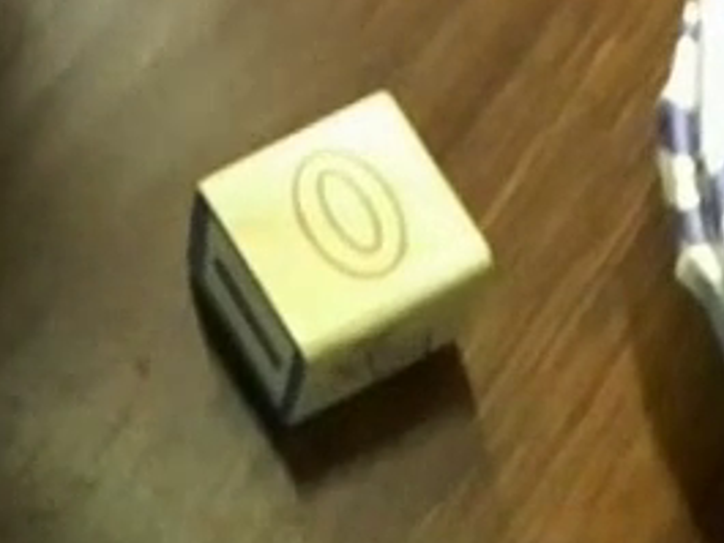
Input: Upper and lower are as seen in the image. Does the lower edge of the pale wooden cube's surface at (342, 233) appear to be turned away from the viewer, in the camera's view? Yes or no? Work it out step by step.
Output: Normal (right, down, forward): (0.12, -0.43, -0.90)
Result: no
